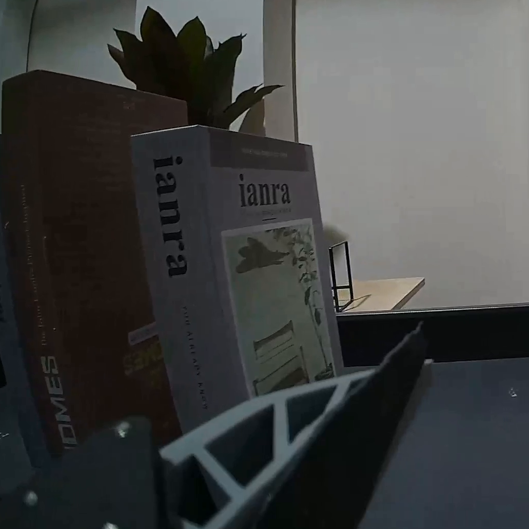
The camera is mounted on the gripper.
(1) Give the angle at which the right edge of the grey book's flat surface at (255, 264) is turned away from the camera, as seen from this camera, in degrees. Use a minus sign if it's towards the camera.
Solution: 61
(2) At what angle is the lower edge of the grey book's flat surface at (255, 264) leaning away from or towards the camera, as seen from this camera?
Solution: Towards by 8 degrees
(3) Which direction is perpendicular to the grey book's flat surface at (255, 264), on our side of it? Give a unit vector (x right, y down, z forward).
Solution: (0.88, -0.07, -0.48)
